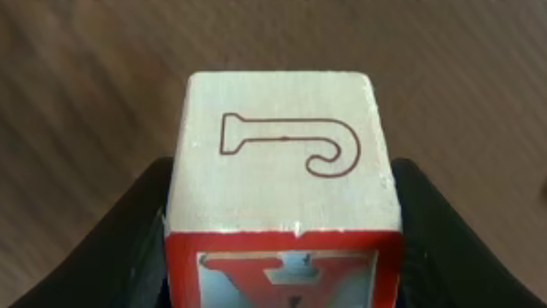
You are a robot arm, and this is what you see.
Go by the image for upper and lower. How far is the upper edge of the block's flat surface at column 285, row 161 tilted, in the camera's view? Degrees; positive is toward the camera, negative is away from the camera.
-40
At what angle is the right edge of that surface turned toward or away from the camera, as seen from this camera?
2 deg away from the camera
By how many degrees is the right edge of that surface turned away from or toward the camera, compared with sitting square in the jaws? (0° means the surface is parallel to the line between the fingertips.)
1 deg away from the camera
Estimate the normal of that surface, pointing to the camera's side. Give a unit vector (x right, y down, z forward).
[0.01, -0.65, -0.76]
